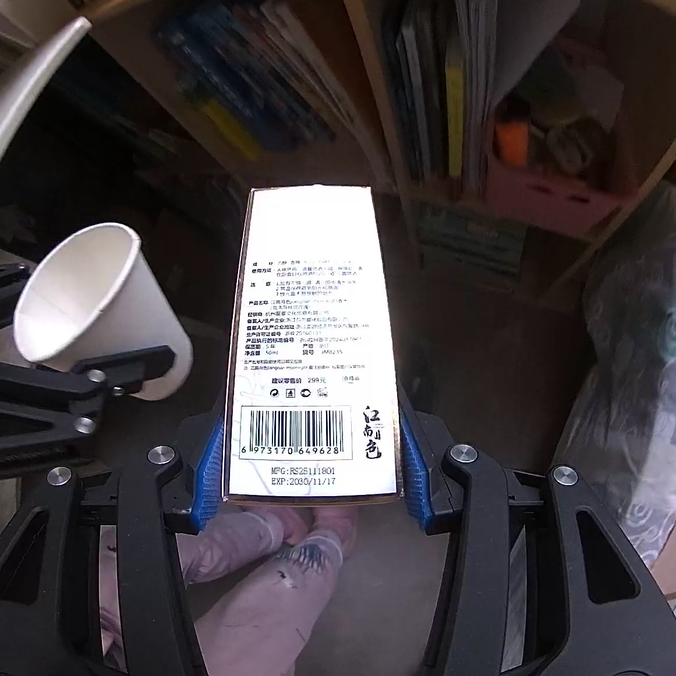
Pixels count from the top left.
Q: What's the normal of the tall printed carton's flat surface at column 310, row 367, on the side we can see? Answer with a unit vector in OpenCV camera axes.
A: (0.06, -0.40, -0.91)
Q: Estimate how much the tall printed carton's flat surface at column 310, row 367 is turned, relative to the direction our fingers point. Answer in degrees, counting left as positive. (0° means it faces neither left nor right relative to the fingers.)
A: 1
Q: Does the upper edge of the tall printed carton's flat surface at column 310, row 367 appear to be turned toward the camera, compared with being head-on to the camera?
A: no
